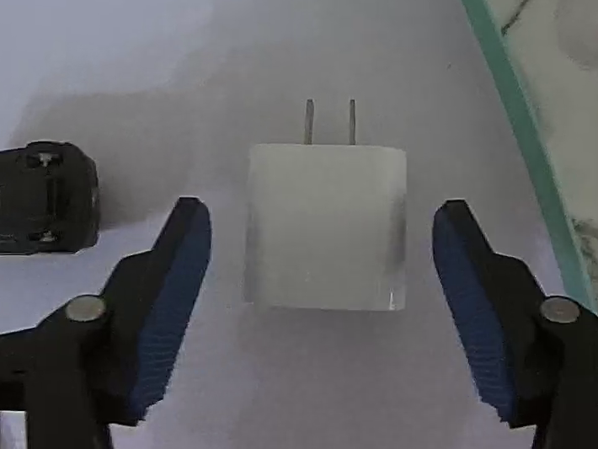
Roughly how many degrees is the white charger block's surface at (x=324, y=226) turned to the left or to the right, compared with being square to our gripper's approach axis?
7 degrees left
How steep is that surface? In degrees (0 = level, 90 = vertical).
1 degree
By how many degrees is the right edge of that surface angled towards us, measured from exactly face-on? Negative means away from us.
4
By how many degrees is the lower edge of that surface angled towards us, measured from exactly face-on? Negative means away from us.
5
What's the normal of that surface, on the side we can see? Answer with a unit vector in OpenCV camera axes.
(-0.12, -0.09, -0.99)
